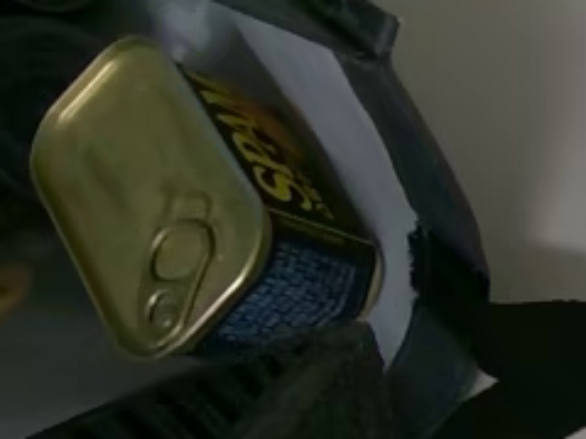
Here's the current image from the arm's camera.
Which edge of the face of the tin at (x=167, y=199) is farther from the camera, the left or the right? The left edge
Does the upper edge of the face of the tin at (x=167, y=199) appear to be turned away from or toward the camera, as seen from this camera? Away from the camera
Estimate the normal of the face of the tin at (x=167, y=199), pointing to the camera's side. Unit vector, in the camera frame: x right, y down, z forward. (-0.68, -0.26, -0.68)
